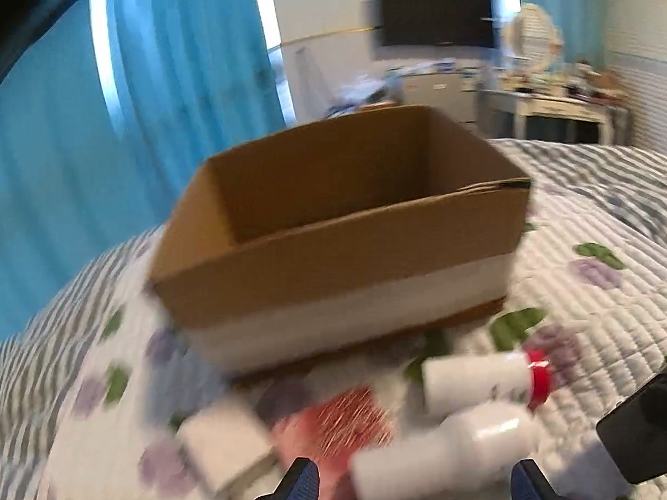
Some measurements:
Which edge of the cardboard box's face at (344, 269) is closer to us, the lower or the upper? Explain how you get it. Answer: Normal (right, down, forward): x=0.14, y=0.55, z=-0.82
Result: Upper.
